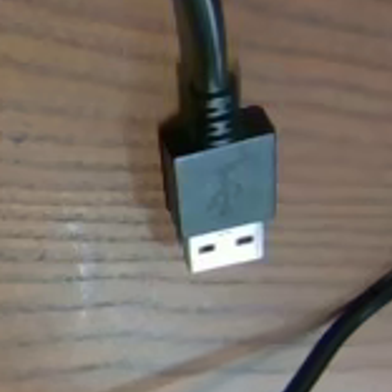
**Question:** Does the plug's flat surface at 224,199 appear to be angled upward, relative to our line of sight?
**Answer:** no

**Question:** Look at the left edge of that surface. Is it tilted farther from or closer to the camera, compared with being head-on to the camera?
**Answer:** closer

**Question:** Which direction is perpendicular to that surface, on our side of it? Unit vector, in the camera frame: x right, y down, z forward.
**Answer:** [0.47, 0.67, -0.57]

